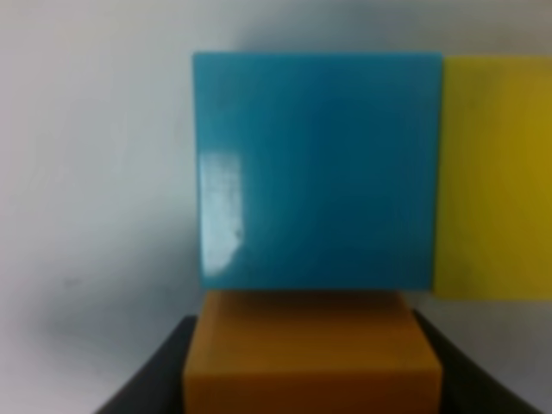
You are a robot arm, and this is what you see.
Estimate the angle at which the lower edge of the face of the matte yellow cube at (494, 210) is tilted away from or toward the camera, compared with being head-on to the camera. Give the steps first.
Normal (right, down, forward): (-0.02, 0.10, -0.99)
Result: 6 degrees away from the camera
